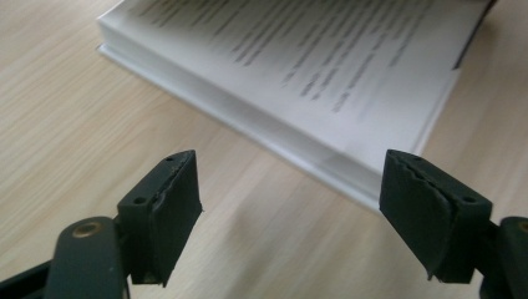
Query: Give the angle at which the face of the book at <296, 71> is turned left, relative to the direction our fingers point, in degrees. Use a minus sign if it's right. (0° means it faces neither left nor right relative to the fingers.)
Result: 7
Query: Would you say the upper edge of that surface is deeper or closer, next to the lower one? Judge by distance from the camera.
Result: deeper
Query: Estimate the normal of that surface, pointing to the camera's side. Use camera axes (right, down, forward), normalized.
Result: [-0.10, -0.38, -0.92]
